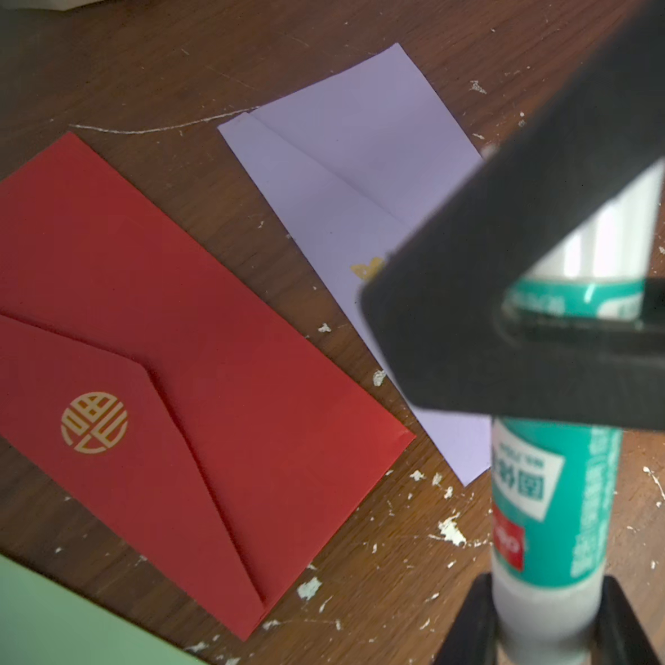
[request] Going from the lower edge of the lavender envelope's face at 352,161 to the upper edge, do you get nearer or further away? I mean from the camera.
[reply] further away
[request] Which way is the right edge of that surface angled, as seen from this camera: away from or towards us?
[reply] towards
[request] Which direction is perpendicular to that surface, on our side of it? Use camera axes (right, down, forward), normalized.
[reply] (-0.27, -0.23, -0.93)
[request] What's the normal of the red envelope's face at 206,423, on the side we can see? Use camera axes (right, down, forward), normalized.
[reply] (-0.28, -0.23, -0.93)
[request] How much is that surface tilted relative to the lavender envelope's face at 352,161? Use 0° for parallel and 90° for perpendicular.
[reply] 0°
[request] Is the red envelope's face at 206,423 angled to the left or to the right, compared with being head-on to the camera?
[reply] left
